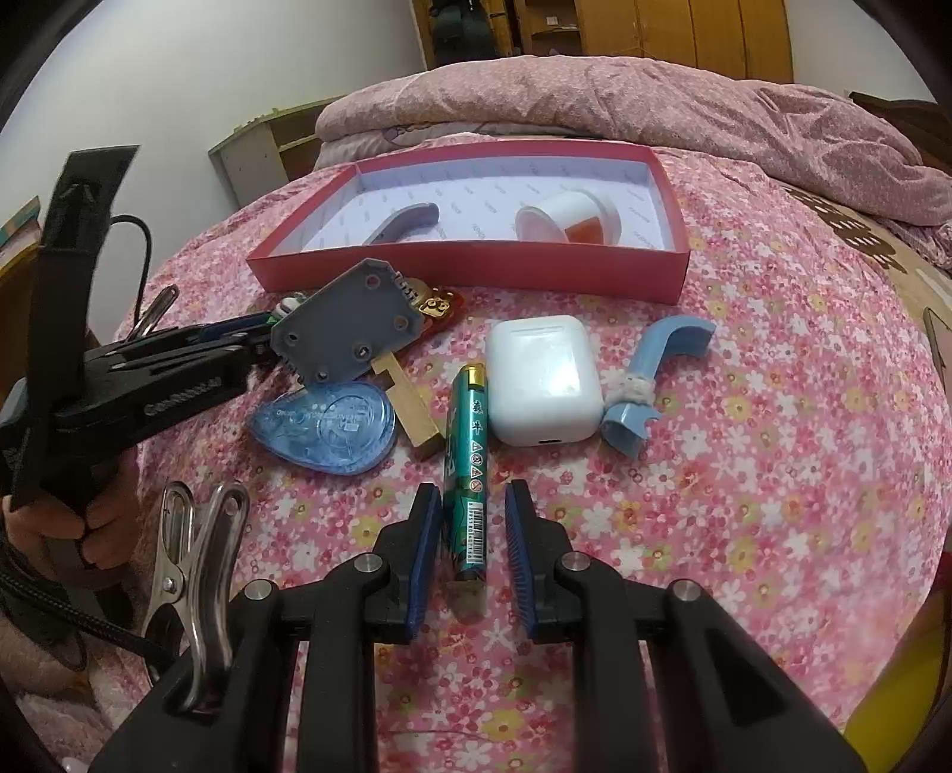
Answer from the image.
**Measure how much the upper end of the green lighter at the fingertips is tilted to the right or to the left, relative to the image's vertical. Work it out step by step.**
Ends: upper [470, 362]; lower [463, 581]
Result: 2 degrees to the right

